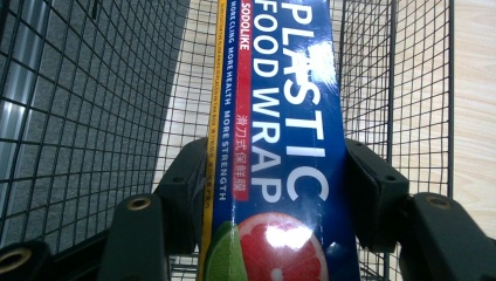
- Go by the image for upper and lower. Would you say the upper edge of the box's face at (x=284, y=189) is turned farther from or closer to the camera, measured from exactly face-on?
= Farther from the camera.
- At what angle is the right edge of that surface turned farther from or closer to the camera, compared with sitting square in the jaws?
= 8° farther from the camera.
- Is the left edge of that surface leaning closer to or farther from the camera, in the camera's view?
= Closer to the camera.
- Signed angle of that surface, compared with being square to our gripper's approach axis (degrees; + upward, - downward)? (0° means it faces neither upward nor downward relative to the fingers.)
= 39
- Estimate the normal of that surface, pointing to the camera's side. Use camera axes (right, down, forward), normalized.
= x=0.13, y=-0.37, z=-0.92
